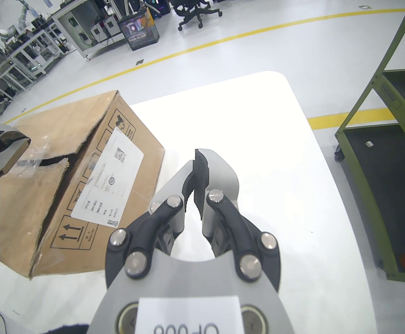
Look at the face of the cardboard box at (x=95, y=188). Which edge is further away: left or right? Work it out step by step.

Normal (right, down, forward): (0.95, -0.01, -0.31)
Result: Right.

